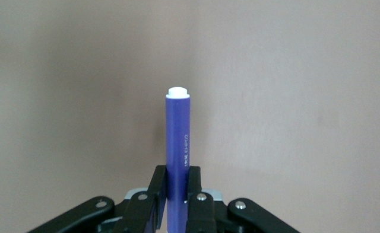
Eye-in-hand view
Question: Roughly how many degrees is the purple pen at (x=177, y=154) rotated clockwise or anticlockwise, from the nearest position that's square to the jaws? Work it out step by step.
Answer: Ends: lower (x=176, y=232); upper (x=178, y=87)
Axis, upper to lower (right, down, forward): x=-0.02, y=0.98, z=0.19
Fingers: x=0.01, y=-0.19, z=0.98
Result: clockwise by 2 degrees

